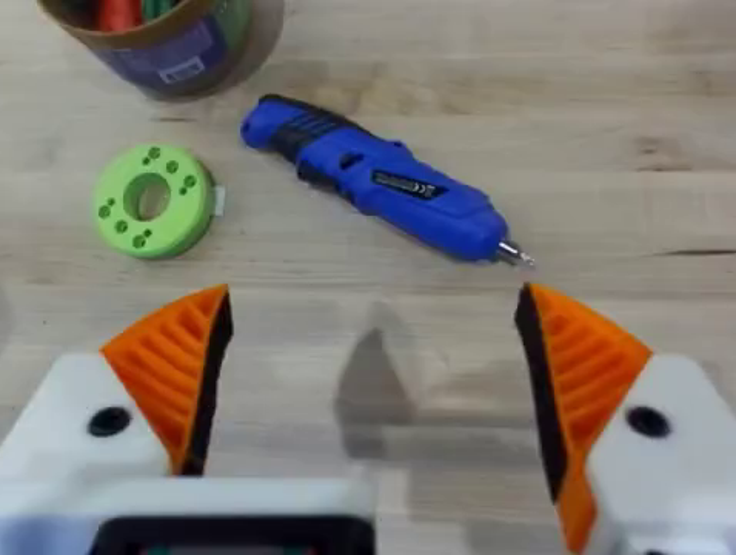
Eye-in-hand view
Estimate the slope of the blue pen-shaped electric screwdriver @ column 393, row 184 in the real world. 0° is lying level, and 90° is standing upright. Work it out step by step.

Ends: left column 252, row 105; right column 533, row 261
Axis, right to left (right, down, forward): [-0.80, -0.51, 0.32]
Up: [-0.12, -0.19, -0.97]
Result: 7°

